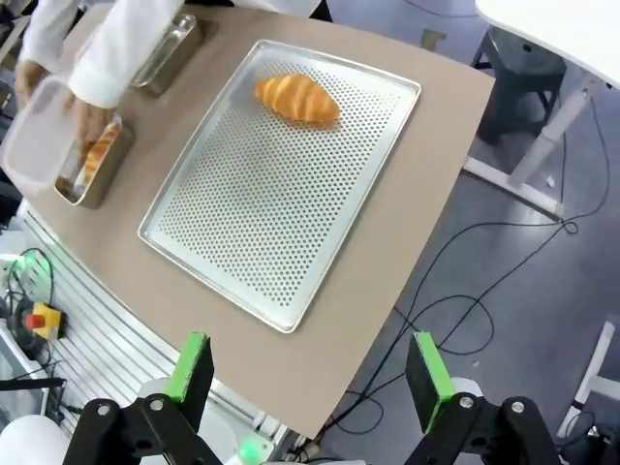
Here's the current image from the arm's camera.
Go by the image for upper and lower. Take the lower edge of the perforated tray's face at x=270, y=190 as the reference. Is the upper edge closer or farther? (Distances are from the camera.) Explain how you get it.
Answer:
Normal (right, down, forward): (-0.23, -0.23, -0.95)
Result: farther
